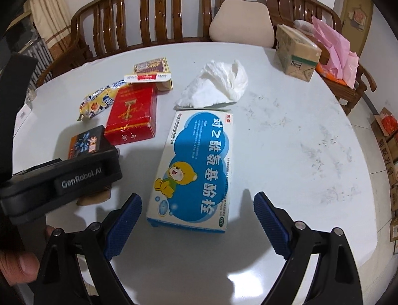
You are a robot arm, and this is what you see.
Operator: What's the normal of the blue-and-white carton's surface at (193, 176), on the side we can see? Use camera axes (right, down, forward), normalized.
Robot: (-0.08, -0.47, -0.88)
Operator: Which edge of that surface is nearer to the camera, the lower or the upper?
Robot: Lower
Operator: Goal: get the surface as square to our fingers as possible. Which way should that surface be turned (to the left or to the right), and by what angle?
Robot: Turn it 6 degrees right
